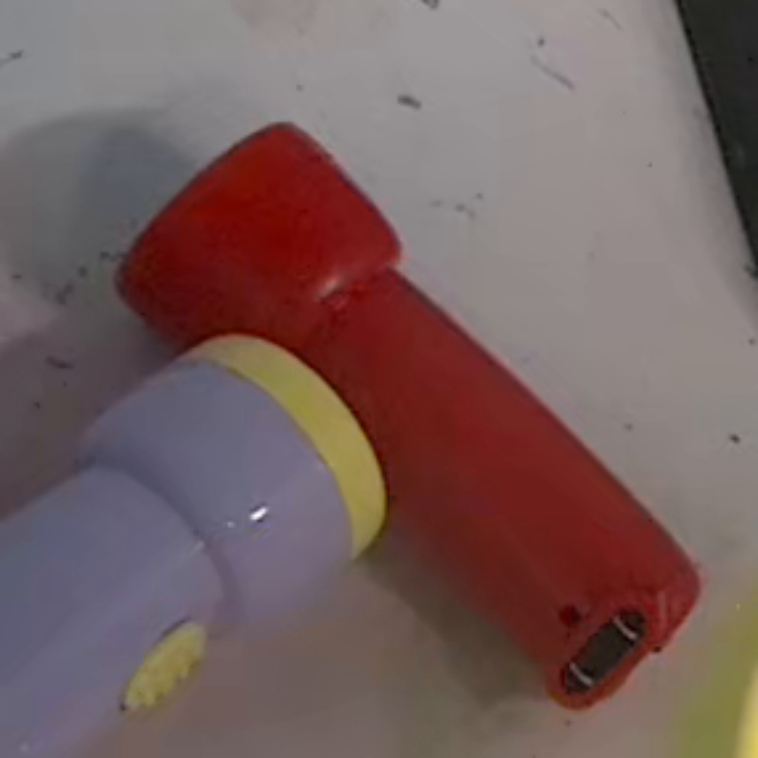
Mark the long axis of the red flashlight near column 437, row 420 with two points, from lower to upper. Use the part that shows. column 649, row 658 and column 208, row 164
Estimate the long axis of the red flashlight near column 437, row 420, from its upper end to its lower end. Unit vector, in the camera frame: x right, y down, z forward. x=0.66, y=0.75, z=-0.08
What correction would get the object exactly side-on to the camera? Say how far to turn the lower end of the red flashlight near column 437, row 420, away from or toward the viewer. Turn it 2° away from the viewer.
